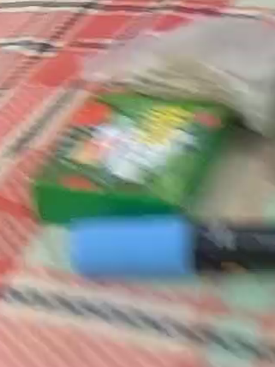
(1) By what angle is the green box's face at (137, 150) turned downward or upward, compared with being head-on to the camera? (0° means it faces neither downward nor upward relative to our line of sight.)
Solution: 53 degrees up
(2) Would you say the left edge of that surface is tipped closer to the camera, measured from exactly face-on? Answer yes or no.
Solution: no
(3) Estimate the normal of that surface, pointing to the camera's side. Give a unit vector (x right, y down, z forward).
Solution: (-0.15, -0.76, -0.63)
